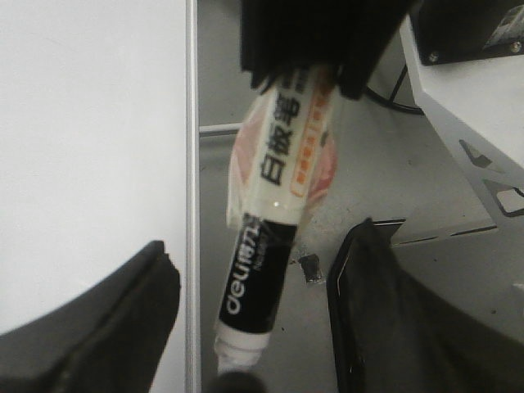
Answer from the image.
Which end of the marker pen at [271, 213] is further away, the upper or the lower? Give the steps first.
Ends: upper [310, 61]; lower [229, 375]
Axis, lower to upper (right, down, forward): x=0.25, y=-0.96, z=-0.09
Result: lower

